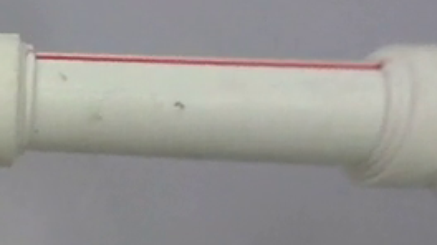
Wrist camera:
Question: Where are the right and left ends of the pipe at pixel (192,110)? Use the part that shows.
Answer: (384,121) and (31,101)

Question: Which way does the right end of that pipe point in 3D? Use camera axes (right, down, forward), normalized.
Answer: x=0.95, y=0.10, z=0.30

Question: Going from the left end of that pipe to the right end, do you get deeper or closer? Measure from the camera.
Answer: Deeper

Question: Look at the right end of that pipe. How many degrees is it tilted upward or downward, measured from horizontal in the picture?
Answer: Downward by 3°

